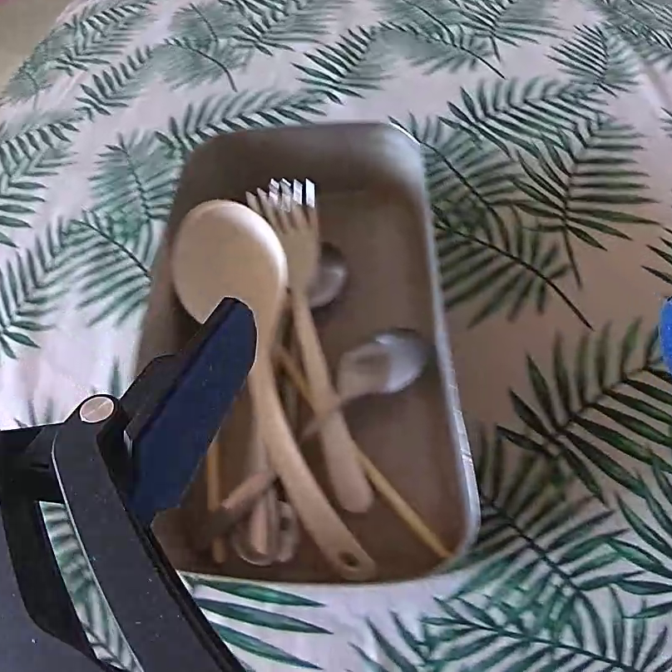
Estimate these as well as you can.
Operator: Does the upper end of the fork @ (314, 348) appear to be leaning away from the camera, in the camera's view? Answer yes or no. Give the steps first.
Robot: Ends: upper (288, 178); lower (352, 514)
Axis, lower to upper (right, down, forward): [-0.17, -0.94, 0.29]
Result: Yes
